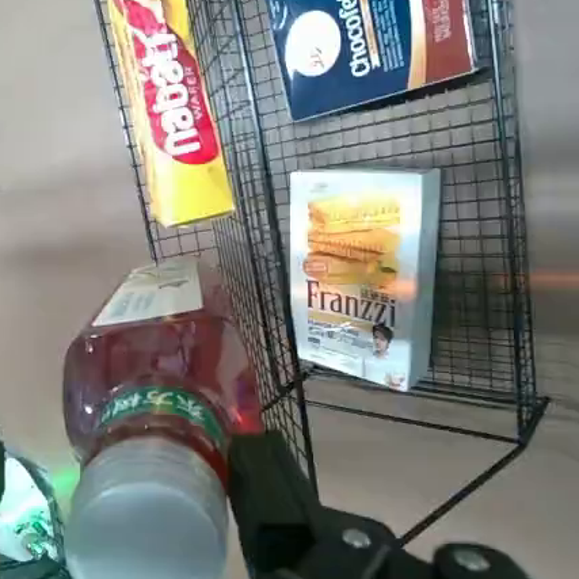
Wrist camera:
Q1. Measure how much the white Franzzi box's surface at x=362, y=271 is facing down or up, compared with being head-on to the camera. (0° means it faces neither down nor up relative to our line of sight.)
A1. 16° down

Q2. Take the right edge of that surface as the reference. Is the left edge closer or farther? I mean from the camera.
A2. Farther

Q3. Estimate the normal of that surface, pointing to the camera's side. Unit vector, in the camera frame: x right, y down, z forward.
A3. (-0.52, 0.27, -0.81)

